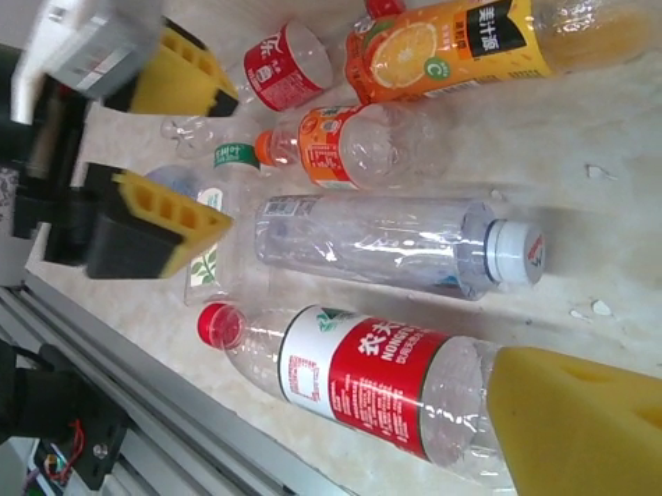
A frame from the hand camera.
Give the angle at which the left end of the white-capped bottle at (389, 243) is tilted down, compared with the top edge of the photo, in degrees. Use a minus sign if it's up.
-7

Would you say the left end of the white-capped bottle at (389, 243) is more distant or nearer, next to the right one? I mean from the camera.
More distant.

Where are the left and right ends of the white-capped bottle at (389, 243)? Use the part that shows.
(255, 227) and (543, 262)

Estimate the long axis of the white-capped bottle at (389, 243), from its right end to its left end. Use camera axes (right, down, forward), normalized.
(-0.84, -0.11, 0.54)

